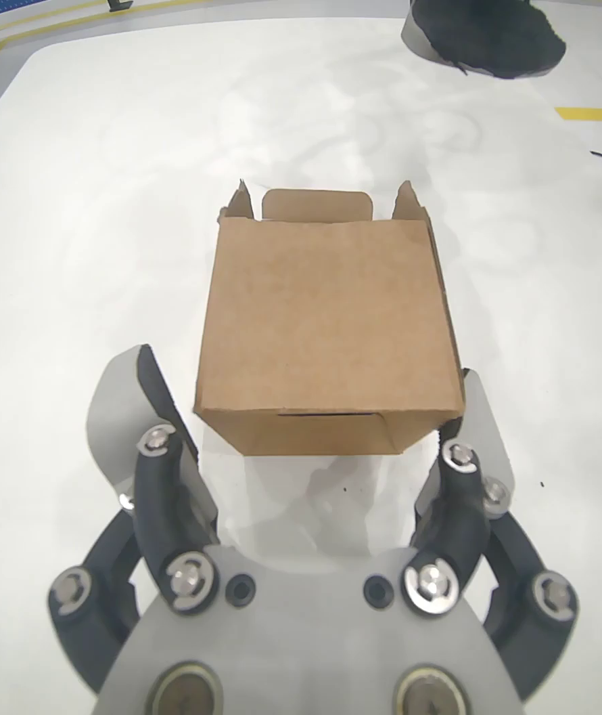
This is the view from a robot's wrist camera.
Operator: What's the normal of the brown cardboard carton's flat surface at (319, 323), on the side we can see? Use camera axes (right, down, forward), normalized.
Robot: (-0.02, -0.34, -0.94)
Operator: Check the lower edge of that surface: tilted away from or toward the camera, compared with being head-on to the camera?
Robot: Toward
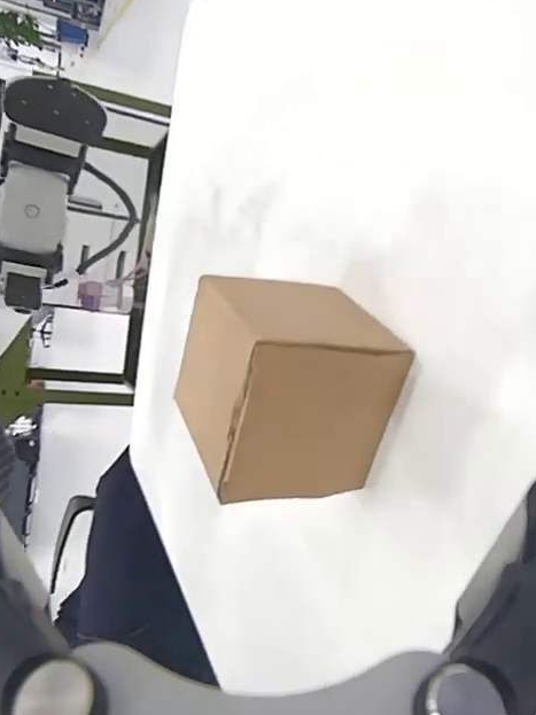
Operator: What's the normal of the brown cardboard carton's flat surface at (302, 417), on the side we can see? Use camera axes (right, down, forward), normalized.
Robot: (0.27, 0.48, -0.84)
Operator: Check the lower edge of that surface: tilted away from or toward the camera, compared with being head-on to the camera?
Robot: Away
